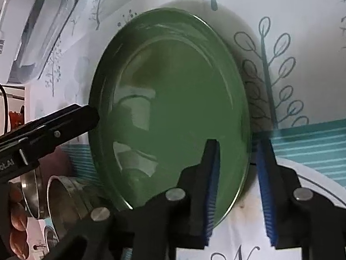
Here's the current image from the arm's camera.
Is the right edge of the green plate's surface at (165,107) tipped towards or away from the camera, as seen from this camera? towards the camera
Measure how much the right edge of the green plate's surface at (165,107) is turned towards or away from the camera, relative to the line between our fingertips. towards the camera by 27 degrees
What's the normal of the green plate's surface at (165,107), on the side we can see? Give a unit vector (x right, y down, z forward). (-0.67, 0.08, -0.74)
